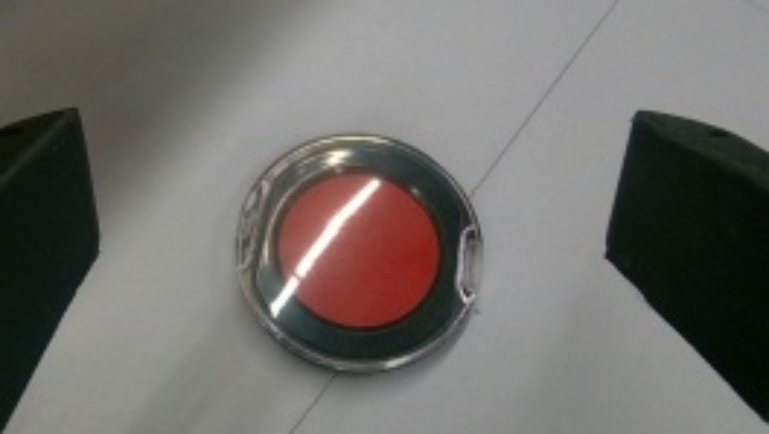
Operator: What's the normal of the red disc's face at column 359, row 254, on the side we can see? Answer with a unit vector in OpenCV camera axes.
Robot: x=0.15, y=-0.35, z=-0.93
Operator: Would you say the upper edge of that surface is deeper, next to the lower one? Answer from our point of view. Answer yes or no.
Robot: Yes
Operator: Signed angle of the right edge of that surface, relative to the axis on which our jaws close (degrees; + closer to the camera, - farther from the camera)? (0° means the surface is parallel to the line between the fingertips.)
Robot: -2
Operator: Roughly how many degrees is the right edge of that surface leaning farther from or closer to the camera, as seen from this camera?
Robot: 7° farther from the camera
